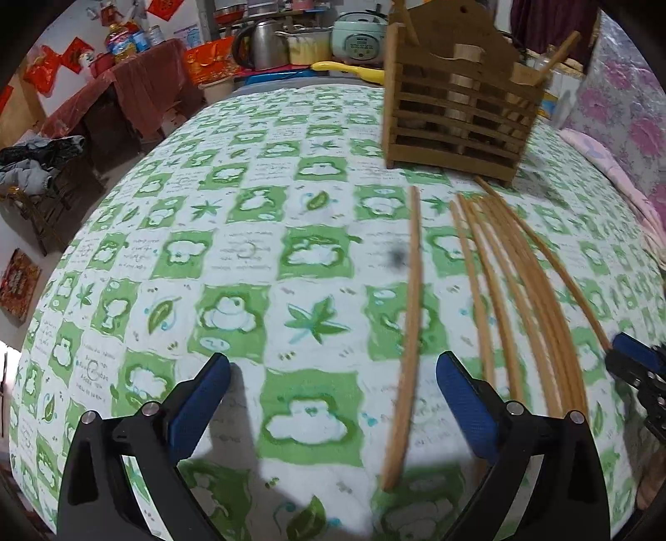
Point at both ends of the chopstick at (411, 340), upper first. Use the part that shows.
(414, 185) and (388, 491)

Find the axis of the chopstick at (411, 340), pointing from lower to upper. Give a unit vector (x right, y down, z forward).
x=0.21, y=-0.77, z=0.60

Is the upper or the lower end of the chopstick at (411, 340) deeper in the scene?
Upper

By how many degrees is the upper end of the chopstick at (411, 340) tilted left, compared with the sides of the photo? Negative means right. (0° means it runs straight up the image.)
-5

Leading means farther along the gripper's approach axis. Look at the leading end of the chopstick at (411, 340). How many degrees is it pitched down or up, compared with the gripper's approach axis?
Up by 40 deg

